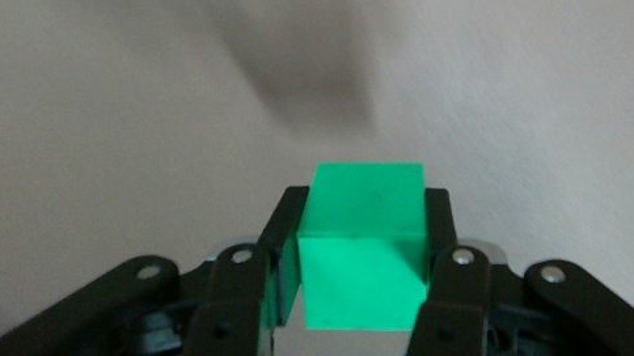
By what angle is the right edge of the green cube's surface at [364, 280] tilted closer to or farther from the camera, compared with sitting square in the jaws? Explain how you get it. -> Normal (right, down, forward): [-0.15, 0.52, -0.84]
Line between the fingertips: [0.99, 0.00, -0.16]
Result: 0°.
